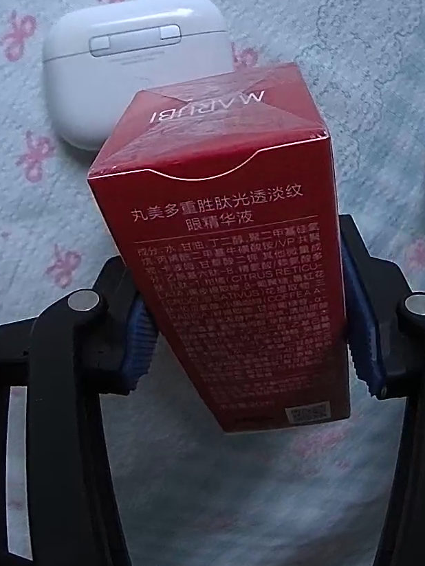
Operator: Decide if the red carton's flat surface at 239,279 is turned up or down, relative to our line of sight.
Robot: down
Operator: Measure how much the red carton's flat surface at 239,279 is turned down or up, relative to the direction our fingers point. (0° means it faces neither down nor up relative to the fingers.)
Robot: 5 degrees down
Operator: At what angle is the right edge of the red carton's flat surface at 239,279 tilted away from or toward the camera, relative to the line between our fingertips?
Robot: 2 degrees away from the camera
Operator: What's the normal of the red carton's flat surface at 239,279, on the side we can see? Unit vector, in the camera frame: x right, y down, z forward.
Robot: (-0.04, 0.68, -0.73)
